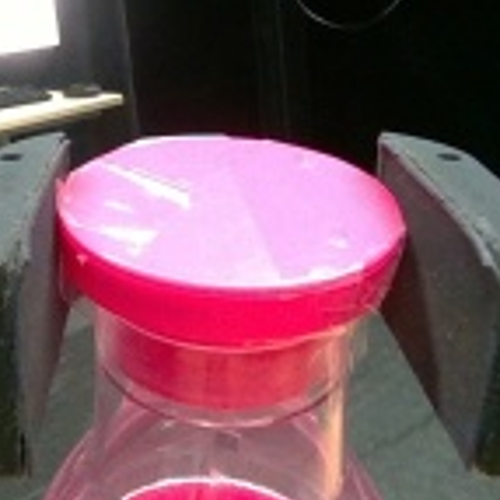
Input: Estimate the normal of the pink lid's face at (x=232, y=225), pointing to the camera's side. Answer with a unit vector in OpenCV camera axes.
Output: x=0.06, y=-0.87, z=-0.48
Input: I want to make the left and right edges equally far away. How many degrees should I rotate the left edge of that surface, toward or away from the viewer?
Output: turn it away from the viewer by 6°
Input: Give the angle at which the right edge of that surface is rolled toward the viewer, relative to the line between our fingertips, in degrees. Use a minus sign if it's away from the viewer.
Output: 0
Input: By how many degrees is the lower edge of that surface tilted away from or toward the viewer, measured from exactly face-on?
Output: toward by 63°
